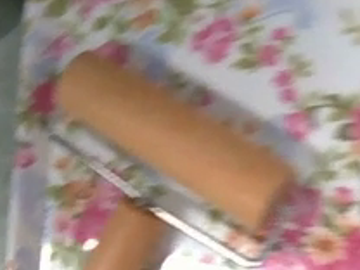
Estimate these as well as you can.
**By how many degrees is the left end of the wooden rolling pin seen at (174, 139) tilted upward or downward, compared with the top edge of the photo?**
up by 30 degrees

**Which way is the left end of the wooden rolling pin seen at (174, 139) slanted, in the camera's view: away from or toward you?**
away

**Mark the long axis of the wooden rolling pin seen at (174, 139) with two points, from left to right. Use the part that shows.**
(62, 73) and (282, 202)

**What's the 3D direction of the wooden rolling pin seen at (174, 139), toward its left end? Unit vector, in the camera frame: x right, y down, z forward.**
(-0.81, -0.47, 0.34)

